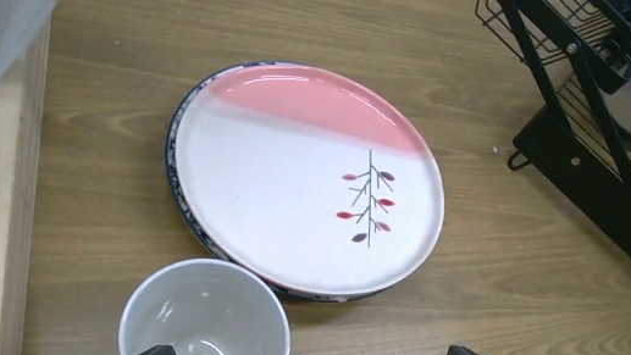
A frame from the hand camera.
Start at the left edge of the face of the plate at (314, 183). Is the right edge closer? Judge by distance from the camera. No
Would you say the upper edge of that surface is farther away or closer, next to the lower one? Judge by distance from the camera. Farther away
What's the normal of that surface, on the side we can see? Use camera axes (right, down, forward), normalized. x=0.30, y=-0.59, z=-0.75
